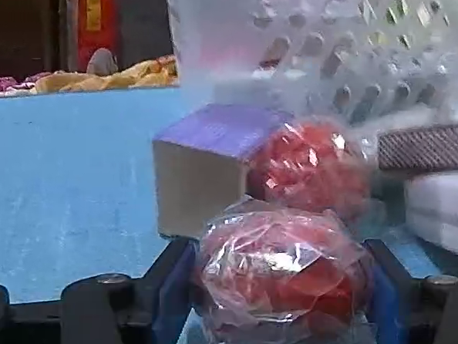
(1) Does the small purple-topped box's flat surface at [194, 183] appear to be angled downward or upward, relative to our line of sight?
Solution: downward
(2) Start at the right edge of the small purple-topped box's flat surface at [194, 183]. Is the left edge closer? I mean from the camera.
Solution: nope
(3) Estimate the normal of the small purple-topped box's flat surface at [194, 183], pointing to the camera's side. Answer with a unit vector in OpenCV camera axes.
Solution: x=-0.54, y=0.31, z=-0.78
